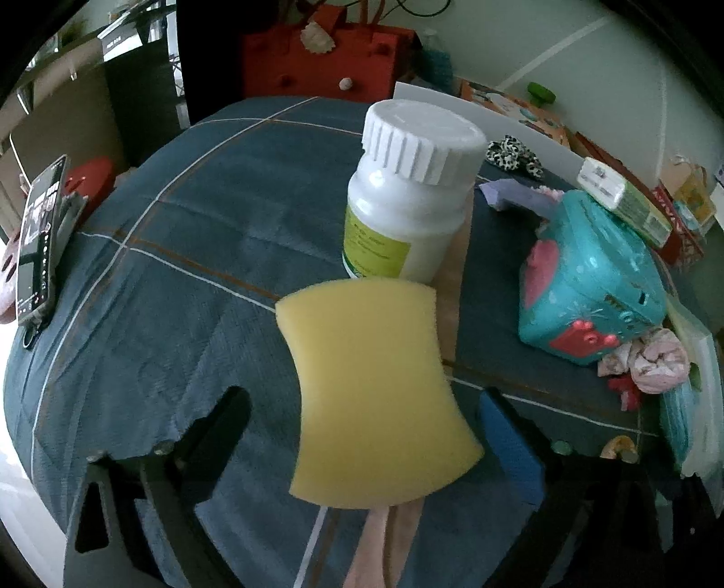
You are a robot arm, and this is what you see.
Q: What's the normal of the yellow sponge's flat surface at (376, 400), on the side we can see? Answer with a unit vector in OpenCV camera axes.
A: x=0.13, y=-0.55, z=-0.83
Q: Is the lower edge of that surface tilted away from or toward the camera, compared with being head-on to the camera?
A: toward
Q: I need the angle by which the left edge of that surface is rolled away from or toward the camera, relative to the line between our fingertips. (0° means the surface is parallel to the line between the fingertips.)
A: 6 degrees toward
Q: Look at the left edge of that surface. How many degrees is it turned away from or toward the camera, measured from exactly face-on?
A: 10 degrees toward
